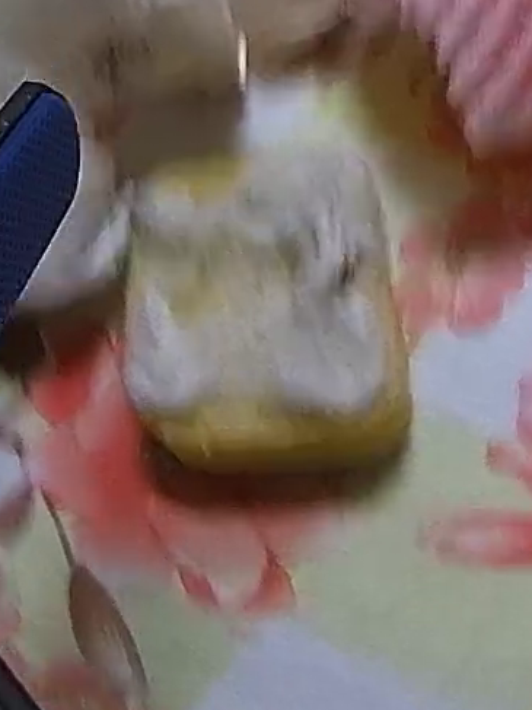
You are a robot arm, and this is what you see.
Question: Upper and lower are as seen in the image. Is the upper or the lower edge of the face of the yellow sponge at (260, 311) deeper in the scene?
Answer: the upper edge

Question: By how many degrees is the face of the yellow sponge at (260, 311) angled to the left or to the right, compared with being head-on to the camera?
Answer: 12° to the left

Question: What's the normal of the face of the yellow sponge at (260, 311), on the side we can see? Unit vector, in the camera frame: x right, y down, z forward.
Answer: x=-0.20, y=-0.33, z=-0.92

